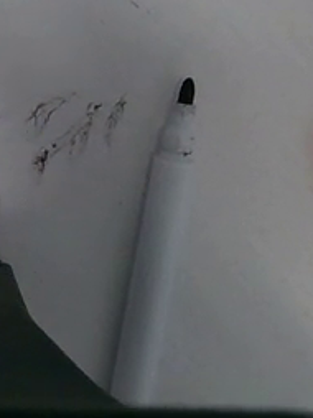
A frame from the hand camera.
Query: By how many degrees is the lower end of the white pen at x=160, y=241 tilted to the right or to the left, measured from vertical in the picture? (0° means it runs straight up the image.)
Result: left by 9 deg
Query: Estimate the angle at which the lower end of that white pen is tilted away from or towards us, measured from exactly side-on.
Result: away by 20 deg
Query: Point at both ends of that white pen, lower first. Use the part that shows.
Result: x=134, y=405 and x=185, y=79
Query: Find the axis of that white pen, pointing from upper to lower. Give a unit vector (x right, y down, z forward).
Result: x=-0.14, y=0.95, z=0.27
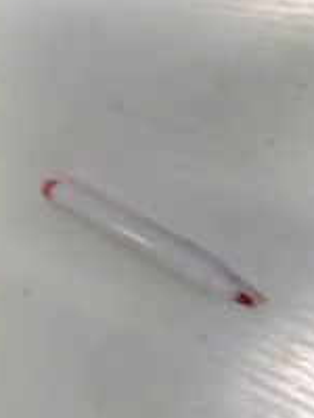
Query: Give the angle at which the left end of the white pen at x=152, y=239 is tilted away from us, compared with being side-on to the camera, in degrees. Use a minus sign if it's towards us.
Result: 31
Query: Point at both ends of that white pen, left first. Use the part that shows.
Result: x=46, y=180 and x=264, y=302
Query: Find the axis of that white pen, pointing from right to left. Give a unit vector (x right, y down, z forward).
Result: x=-0.75, y=-0.42, z=0.51
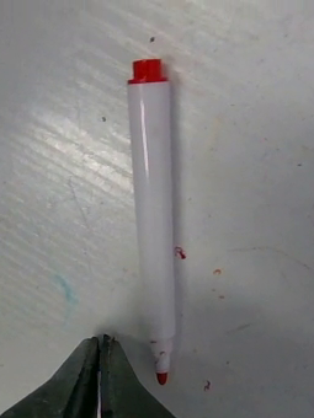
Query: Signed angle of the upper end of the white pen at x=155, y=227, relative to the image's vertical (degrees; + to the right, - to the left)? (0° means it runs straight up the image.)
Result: -3
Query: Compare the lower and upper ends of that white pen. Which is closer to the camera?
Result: upper
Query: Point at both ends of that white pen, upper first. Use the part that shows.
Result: x=147, y=59 and x=162, y=384
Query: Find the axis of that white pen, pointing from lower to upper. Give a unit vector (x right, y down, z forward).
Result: x=-0.05, y=-0.96, z=-0.26
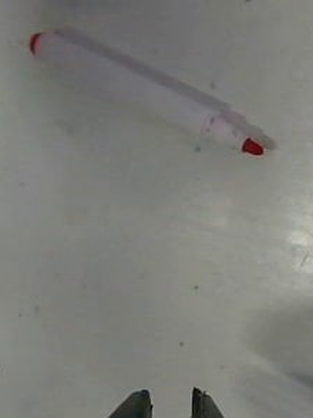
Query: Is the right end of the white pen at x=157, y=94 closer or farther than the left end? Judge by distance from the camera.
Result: closer
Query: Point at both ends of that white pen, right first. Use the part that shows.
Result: x=272, y=149 and x=32, y=35
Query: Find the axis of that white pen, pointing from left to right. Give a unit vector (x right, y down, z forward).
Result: x=0.73, y=0.42, z=-0.54
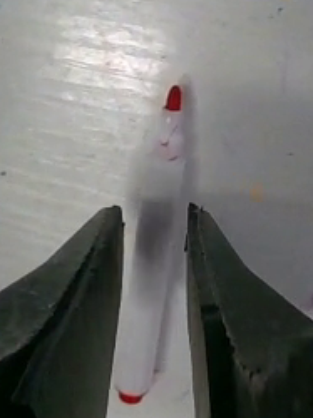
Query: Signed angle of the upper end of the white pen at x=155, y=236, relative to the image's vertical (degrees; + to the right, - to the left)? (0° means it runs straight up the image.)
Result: 7
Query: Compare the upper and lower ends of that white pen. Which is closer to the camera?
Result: upper
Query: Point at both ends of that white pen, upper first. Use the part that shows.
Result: x=176, y=77 and x=133, y=404
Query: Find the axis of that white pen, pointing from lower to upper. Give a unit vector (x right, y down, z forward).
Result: x=0.11, y=-0.87, z=-0.48
